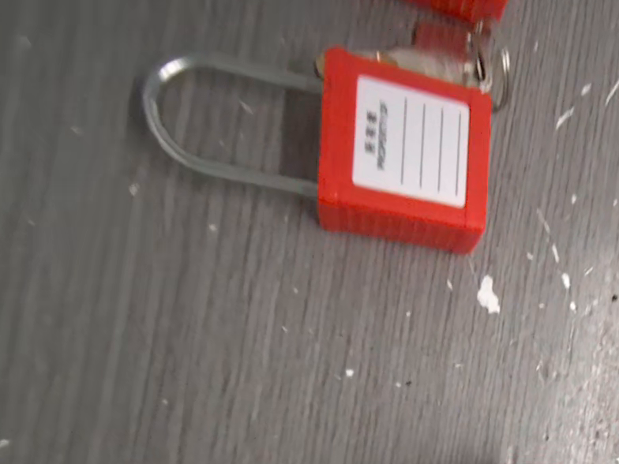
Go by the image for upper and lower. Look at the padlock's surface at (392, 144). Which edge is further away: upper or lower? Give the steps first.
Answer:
Normal (right, down, forward): (-0.02, -0.34, -0.94)
Result: Upper.
